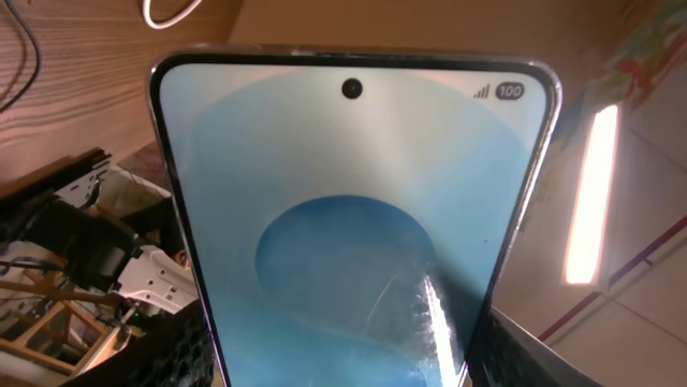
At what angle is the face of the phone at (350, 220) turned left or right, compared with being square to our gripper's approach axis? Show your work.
Normal (right, down, forward): x=-0.03, y=0.48, z=-0.87
Fingers: x=0.01, y=-0.44, z=0.90
Result: Left by 1°.
